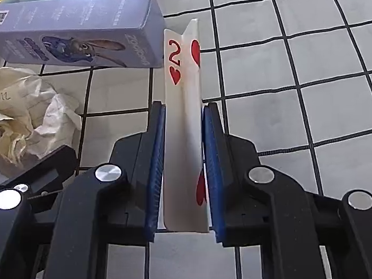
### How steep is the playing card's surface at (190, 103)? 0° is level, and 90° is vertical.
22°

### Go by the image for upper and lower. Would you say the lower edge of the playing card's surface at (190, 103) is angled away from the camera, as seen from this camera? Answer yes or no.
no

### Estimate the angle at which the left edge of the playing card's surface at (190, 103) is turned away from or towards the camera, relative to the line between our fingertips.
2° towards

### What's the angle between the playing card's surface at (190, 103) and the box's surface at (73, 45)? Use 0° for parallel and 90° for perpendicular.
75°

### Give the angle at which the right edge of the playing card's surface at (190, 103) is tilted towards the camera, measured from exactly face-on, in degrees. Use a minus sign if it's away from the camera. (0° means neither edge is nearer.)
-3

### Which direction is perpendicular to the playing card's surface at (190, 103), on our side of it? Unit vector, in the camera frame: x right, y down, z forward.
(0.04, -0.08, -1.00)

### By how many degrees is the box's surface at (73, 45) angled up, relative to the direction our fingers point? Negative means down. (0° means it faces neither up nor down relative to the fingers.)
-36

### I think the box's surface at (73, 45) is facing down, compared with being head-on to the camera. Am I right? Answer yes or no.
yes

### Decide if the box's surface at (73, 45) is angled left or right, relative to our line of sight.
left

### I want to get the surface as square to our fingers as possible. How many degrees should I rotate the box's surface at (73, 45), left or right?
turn it 11° right

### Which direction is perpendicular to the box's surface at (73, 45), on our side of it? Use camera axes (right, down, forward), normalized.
(-0.15, 0.93, -0.34)

